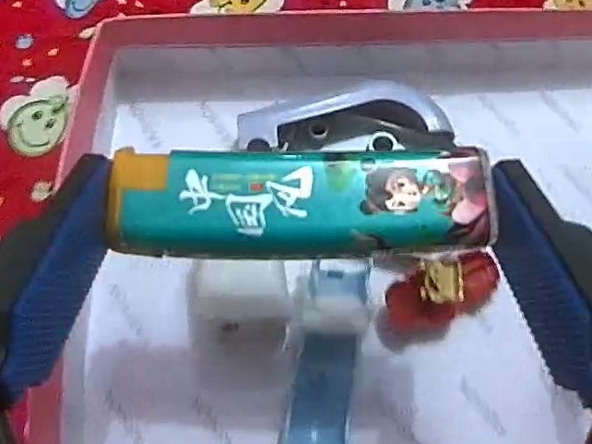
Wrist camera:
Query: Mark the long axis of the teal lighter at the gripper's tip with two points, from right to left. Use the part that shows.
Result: <493, 195> and <107, 202>
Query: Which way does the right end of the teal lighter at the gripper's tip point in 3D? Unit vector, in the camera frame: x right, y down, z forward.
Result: (1.00, -0.02, 0.01)
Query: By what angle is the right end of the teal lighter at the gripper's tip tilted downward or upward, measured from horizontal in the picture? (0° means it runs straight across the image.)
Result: 1° up
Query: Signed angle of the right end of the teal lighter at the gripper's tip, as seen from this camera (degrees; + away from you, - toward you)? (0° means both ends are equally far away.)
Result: 1
